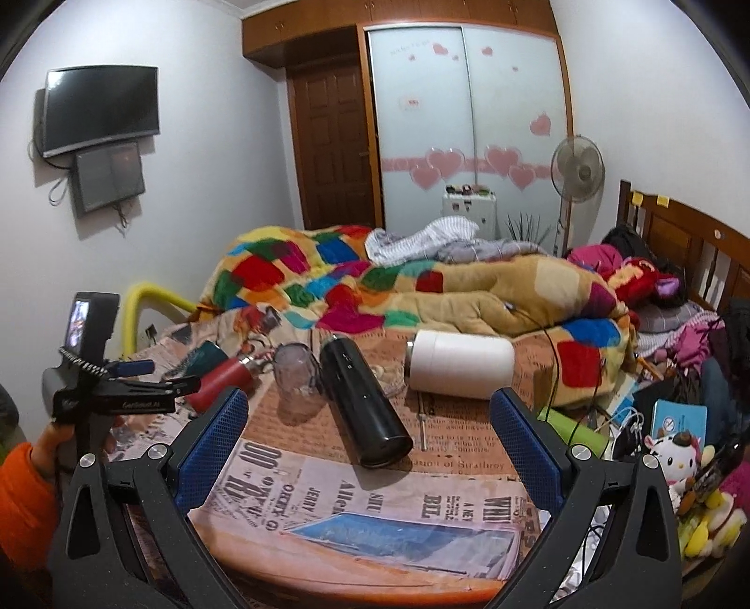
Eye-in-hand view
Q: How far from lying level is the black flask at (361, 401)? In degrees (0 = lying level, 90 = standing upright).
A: 0 degrees.
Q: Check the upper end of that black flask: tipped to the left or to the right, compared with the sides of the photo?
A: To the left.
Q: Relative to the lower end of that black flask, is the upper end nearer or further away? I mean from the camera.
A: Further away.
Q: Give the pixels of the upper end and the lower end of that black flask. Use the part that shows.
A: (329, 339) and (394, 462)
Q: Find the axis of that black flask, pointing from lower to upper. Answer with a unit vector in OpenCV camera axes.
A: [-0.39, -0.45, 0.80]
